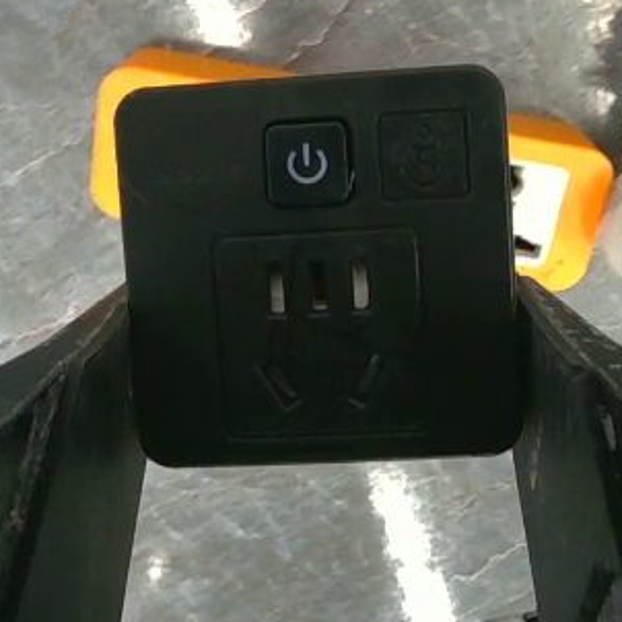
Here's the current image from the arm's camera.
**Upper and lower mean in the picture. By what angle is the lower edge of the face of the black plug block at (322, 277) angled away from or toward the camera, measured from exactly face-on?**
8° away from the camera

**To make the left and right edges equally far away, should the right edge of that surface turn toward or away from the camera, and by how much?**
turn it 3° away from the camera

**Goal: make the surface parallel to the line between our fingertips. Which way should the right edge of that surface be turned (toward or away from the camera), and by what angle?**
turn it 1° away from the camera

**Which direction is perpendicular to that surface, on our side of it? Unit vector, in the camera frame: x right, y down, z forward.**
[-0.07, 0.18, -0.98]

